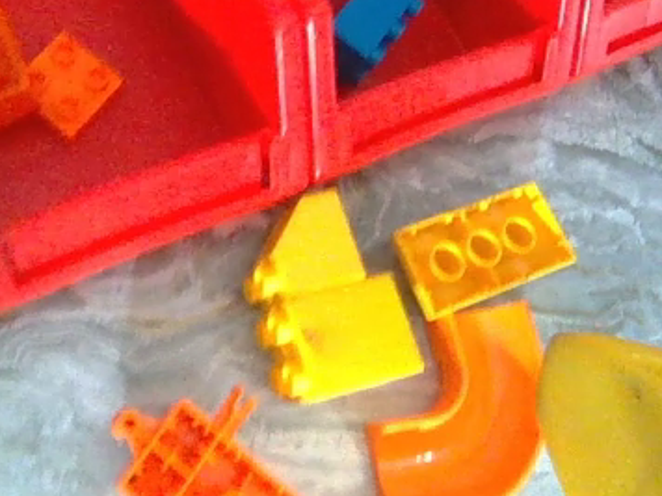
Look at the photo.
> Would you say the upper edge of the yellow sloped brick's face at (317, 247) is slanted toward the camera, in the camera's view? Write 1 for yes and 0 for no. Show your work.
Normal (right, down, forward): [0.32, -0.24, -0.92]
Result: 0
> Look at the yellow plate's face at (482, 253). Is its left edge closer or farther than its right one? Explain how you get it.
Normal (right, down, forward): [0.31, -0.30, -0.90]
Result: Closer.
